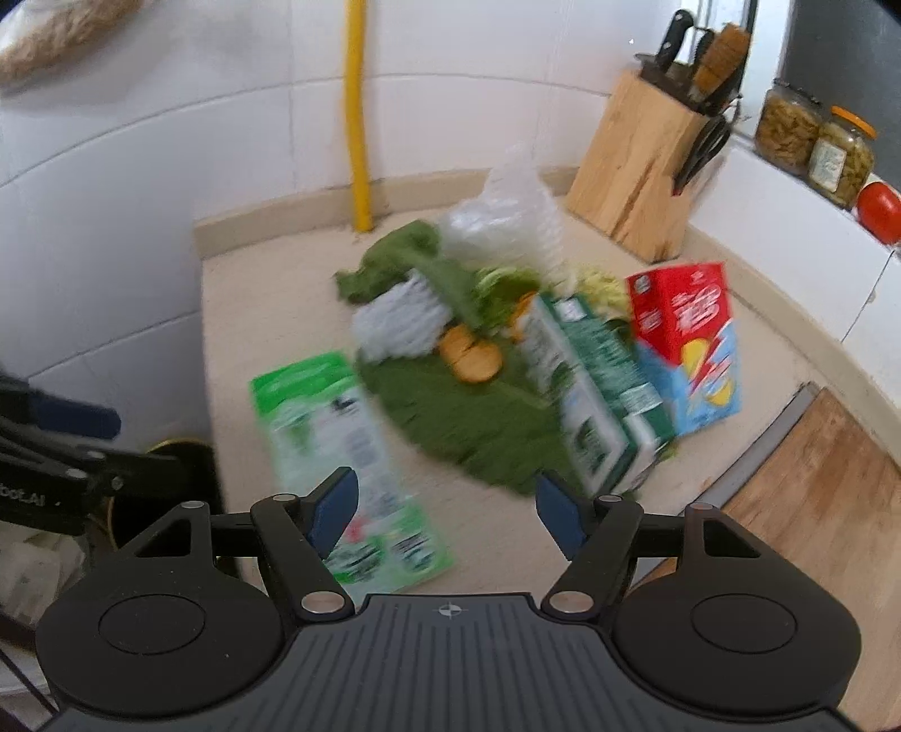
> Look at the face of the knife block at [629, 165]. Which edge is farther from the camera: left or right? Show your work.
Normal (right, down, forward): x=-0.86, y=0.31, z=-0.41
Result: left
